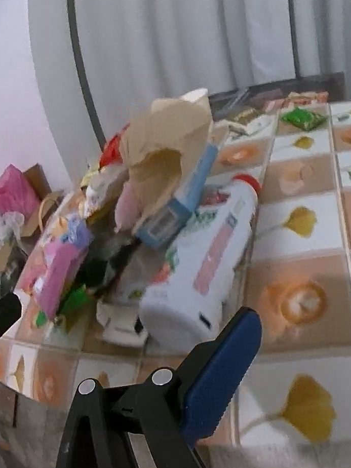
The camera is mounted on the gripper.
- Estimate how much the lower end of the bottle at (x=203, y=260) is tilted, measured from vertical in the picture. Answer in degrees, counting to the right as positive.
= -26
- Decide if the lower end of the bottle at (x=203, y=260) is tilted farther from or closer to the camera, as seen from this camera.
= closer
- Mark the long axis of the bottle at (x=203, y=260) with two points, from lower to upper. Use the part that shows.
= (x=167, y=348) and (x=249, y=175)
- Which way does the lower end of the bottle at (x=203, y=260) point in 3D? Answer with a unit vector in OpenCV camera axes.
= (-0.45, 0.64, -0.63)
